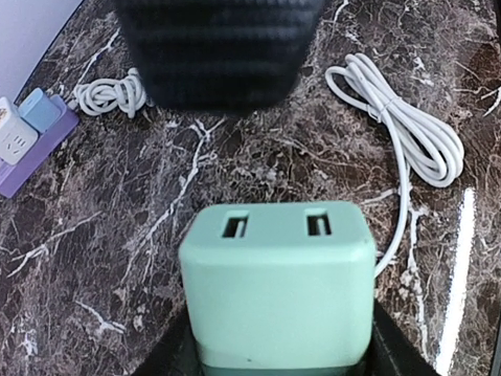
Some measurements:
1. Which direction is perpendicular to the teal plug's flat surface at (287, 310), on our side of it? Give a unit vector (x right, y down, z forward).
(-0.09, 0.33, -0.94)
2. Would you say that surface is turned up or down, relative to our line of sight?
down
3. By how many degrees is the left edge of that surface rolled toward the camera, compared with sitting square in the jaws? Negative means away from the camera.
-1
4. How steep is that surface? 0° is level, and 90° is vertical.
40°
